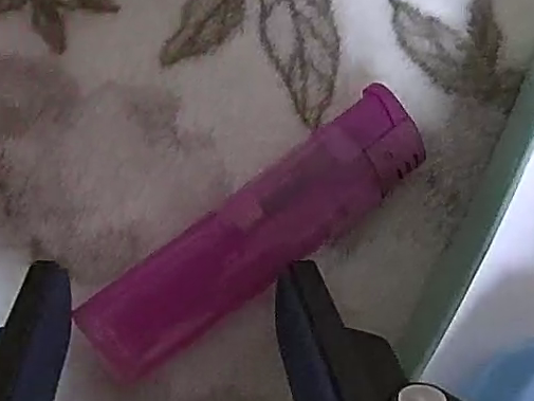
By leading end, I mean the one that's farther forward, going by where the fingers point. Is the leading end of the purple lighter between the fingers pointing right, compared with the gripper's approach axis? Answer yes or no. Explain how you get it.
Ends: right (410, 116); left (96, 351)
Axis, left to right (right, down, forward): (0.79, -0.59, 0.17)
Fingers: (-0.15, -0.39, 0.91)
Result: Yes
